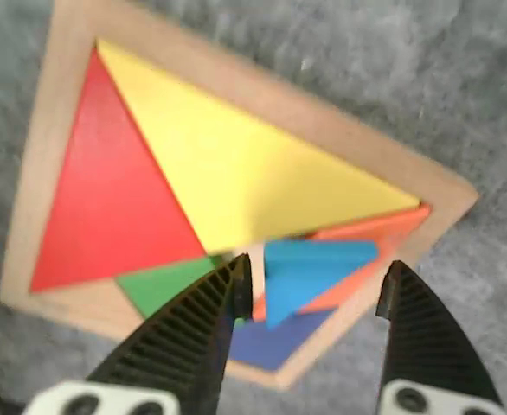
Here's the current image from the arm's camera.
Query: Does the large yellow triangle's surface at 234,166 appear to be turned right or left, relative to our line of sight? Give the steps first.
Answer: Normal (right, down, forward): x=-0.10, y=0.55, z=-0.83
Result: left
